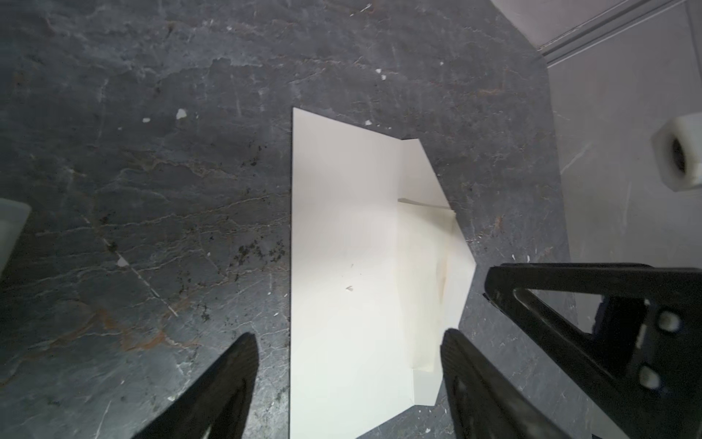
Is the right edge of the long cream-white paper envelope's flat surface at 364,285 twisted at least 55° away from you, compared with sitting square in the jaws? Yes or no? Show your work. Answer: Normal (right, down, forward): [0.55, -0.08, -0.83]
Line between the fingertips: [1.00, 0.00, 0.01]
Result: no
